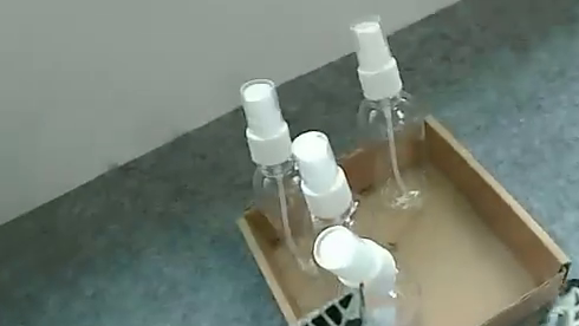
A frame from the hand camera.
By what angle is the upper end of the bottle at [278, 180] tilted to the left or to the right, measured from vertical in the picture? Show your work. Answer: Ends: upper [251, 80]; lower [304, 276]
Result: To the left by 15 deg.
